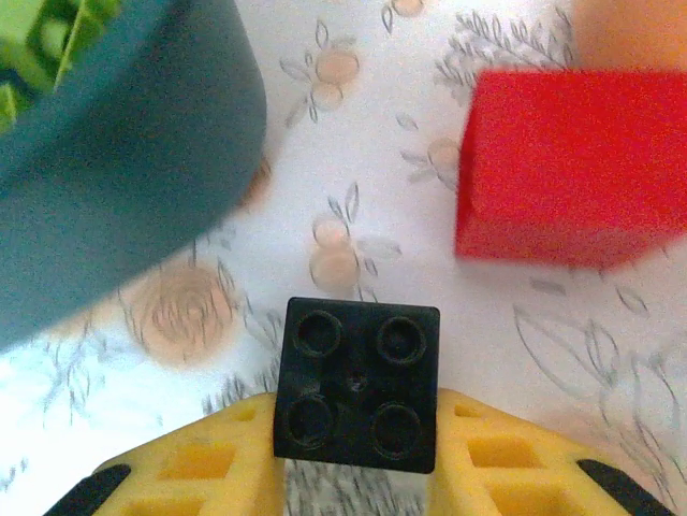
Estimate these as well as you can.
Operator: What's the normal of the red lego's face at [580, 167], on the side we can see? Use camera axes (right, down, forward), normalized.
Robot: (-0.15, -0.20, -0.97)
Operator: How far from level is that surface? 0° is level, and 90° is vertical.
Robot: 3 degrees.
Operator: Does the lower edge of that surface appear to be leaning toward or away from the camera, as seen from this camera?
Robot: Toward the camera.
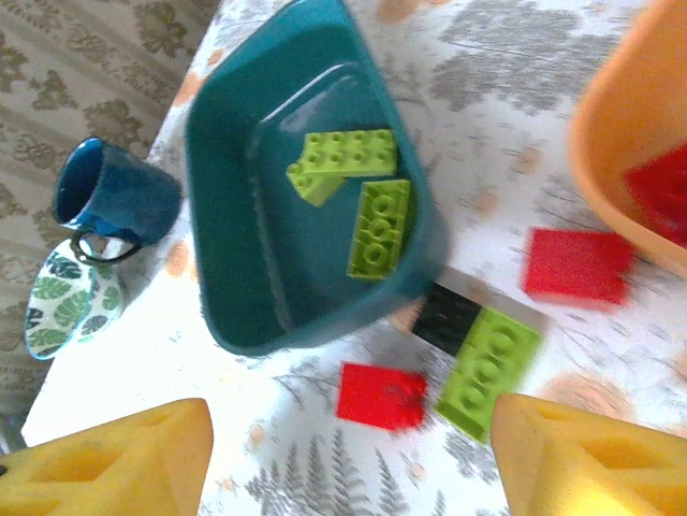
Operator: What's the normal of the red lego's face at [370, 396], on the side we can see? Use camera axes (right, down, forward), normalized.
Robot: (-0.54, -0.25, -0.81)
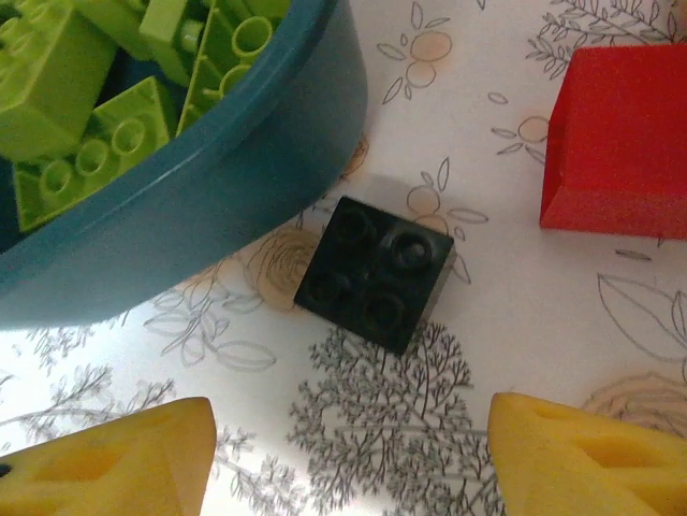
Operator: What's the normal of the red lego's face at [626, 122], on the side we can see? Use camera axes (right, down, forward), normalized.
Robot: (-0.32, -0.15, -0.94)
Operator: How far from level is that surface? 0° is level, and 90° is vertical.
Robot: 3 degrees.
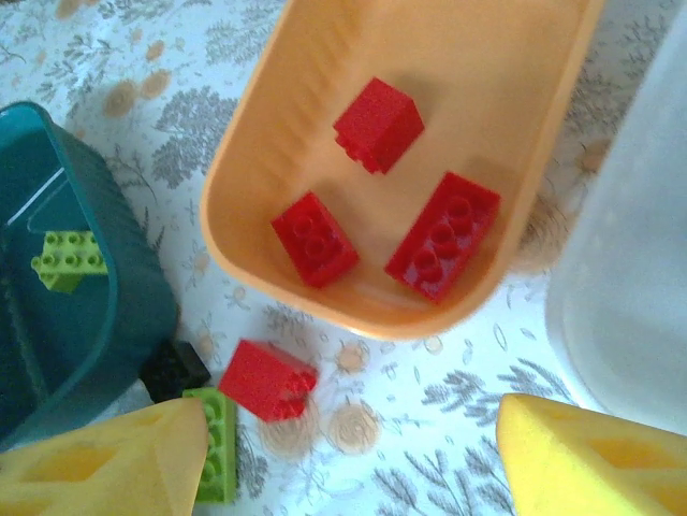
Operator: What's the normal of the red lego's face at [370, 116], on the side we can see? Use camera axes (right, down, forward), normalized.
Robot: (-0.37, -0.26, -0.89)
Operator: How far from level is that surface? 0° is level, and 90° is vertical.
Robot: 2 degrees.
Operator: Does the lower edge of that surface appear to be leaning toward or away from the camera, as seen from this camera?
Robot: Toward the camera.
